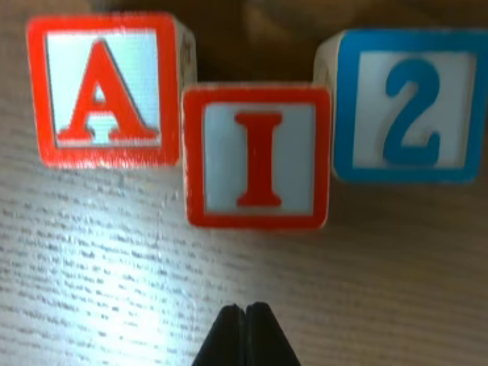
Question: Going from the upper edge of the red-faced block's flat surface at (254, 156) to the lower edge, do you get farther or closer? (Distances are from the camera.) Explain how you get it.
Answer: Normal (right, down, forward): (0.01, 0.29, -0.96)
Result: farther

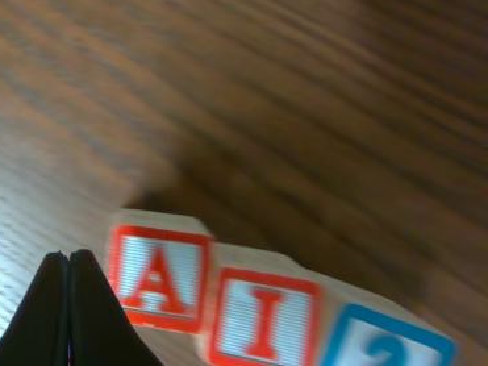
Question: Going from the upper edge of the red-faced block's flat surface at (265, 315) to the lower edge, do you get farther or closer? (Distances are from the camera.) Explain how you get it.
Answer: Normal (right, down, forward): (0.23, 0.09, -0.97)
Result: farther

